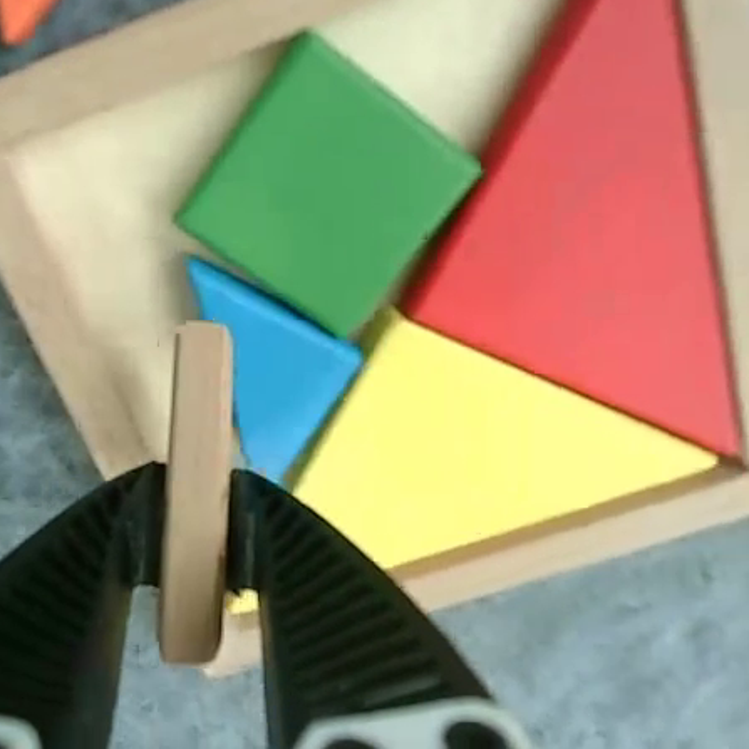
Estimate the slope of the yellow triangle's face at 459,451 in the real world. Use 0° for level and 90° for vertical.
4°
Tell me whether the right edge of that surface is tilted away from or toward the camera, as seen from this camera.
Away
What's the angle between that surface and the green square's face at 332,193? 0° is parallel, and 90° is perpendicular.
0°
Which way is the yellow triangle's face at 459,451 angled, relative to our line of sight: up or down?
Down
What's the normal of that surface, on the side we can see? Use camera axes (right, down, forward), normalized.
x=0.20, y=0.41, z=-0.89
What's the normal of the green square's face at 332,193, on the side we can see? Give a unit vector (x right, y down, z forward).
x=0.20, y=0.42, z=-0.89
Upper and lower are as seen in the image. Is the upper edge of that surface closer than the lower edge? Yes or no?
Yes
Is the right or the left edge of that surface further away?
Right
